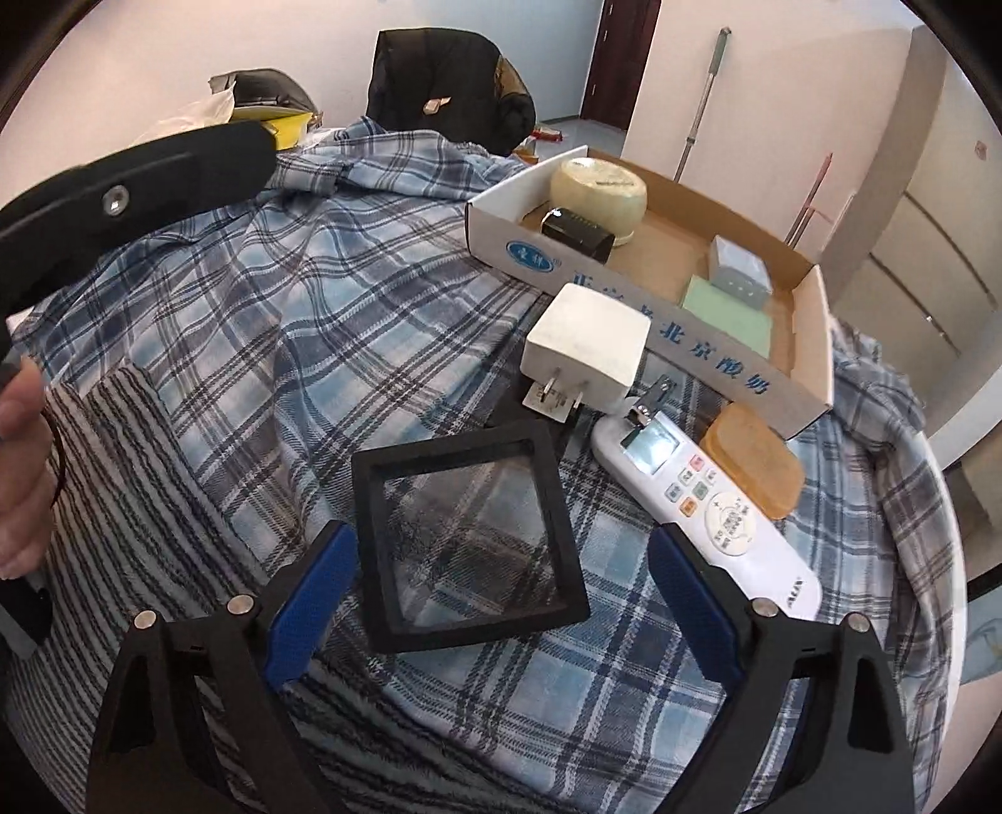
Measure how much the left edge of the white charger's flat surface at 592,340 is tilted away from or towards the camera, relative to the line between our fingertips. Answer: towards by 5 degrees
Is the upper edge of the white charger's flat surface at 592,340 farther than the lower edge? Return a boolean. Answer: true
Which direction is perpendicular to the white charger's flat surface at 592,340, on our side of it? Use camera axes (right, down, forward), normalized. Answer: x=0.10, y=-0.56, z=-0.82
